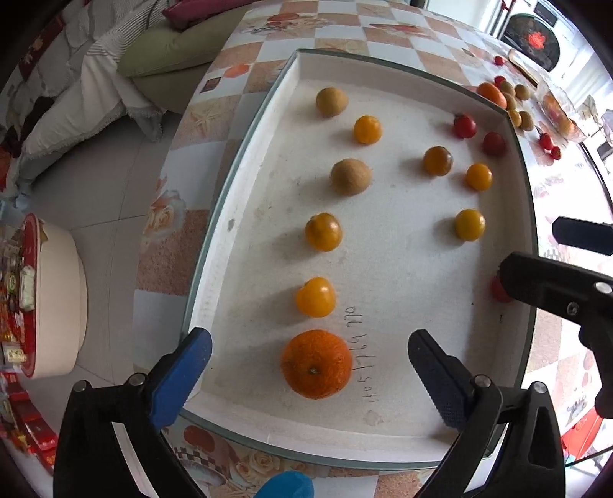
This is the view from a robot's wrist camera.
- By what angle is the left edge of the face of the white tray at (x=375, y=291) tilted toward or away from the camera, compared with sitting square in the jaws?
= 4° away.
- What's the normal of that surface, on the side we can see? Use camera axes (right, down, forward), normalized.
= [-0.07, -0.24, -0.97]
